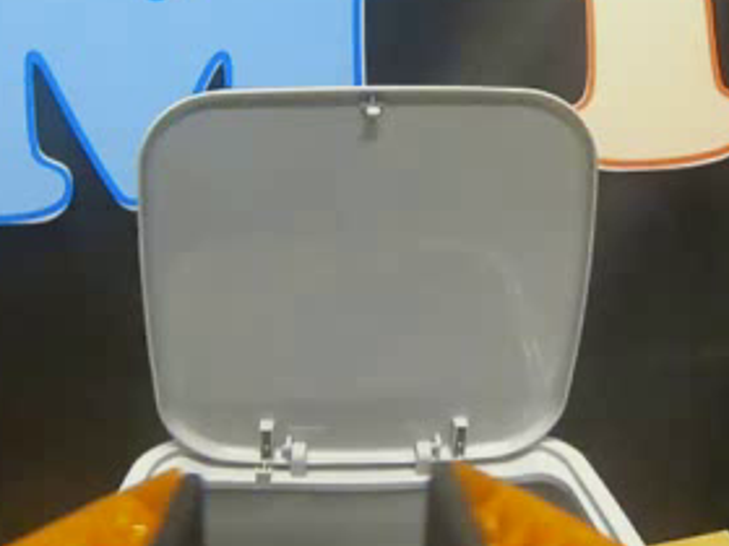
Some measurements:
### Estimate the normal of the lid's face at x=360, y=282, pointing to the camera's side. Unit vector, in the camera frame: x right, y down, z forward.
(0.09, 0.38, -0.92)

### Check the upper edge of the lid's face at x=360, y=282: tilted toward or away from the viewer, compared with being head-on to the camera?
toward

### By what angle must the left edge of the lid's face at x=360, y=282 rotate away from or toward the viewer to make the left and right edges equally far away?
turn it away from the viewer by 5°

